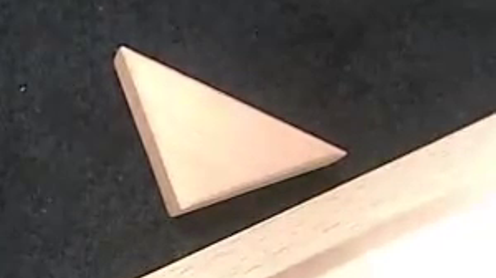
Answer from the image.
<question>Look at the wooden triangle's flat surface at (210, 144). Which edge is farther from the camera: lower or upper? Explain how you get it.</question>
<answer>Normal (right, down, forward): [0.36, -0.32, -0.88]
Result: Upper.</answer>
